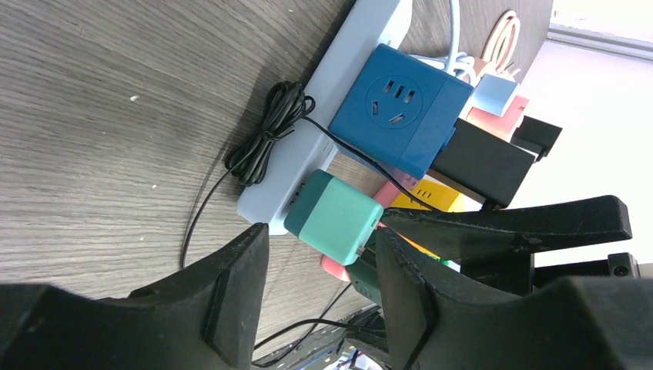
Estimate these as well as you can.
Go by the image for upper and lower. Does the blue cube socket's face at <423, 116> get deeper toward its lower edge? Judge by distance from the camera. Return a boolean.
false
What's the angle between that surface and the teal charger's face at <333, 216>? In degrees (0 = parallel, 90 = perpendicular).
2°
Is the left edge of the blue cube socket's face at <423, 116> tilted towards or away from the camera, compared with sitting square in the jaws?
away
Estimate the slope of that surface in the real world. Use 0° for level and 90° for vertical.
75°
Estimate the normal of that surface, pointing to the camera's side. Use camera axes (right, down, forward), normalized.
[-0.20, -0.16, -0.97]
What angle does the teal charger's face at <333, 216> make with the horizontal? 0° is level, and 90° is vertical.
77°
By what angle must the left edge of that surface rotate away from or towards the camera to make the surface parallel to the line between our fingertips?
turn it towards the camera by 13°
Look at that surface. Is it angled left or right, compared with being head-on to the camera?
left
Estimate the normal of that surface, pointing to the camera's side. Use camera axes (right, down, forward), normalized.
[-0.22, -0.17, -0.96]
